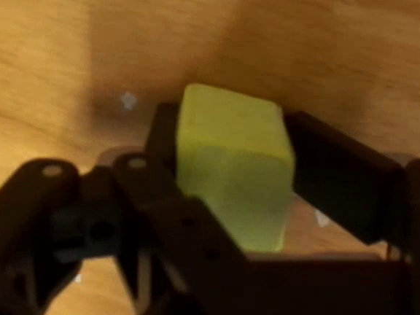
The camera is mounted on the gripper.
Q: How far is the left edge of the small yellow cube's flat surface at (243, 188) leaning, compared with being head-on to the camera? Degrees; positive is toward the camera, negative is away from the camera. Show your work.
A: Normal (right, down, forward): (0.05, 0.39, -0.92)
Result: 6
